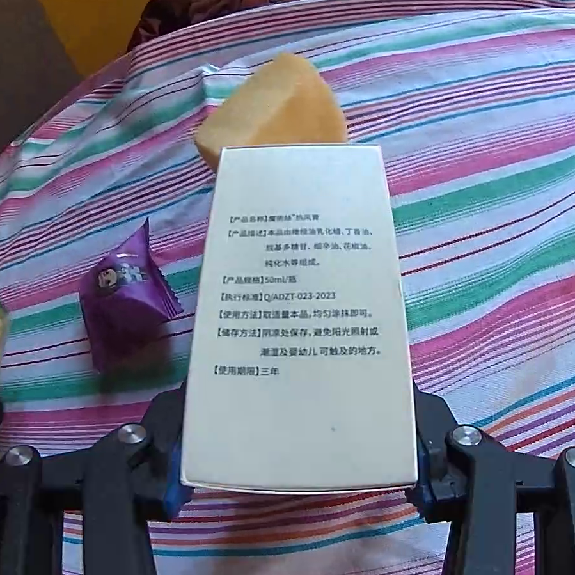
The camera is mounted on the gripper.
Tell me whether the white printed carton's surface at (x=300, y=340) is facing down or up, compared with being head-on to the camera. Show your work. Normal (right, down, forward): [-0.07, -0.44, -0.89]
Result: Up
